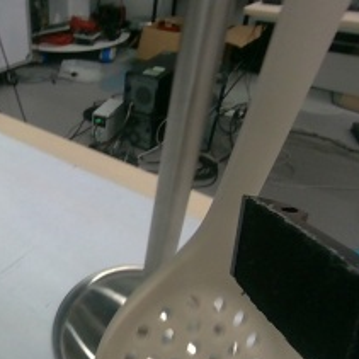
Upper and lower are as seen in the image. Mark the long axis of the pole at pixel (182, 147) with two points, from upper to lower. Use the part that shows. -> (209, 0) and (157, 275)
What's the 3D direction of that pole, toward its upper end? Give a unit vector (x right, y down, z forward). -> (0.14, -0.81, -0.57)
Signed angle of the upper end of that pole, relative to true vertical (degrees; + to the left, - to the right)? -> 0
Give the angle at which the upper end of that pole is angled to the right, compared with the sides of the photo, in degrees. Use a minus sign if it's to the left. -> 11
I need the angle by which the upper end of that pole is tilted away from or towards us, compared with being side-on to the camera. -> Towards by 34°
